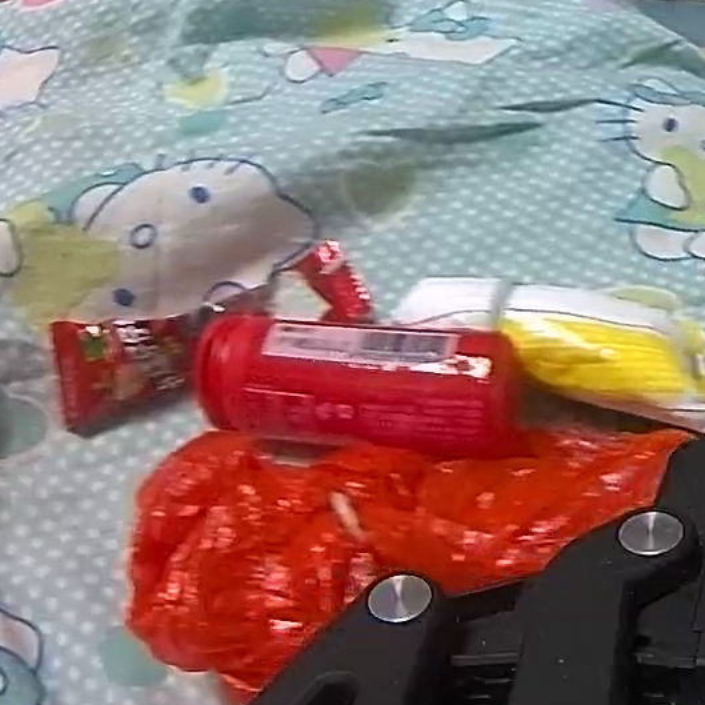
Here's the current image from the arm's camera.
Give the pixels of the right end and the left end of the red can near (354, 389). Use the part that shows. (517, 398) and (193, 373)
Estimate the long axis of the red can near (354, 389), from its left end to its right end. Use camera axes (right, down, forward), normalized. [0.91, 0.03, -0.41]
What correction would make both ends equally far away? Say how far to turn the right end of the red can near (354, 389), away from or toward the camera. turn it away from the camera by 25°
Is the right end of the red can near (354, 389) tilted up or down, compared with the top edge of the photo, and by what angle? down by 4°
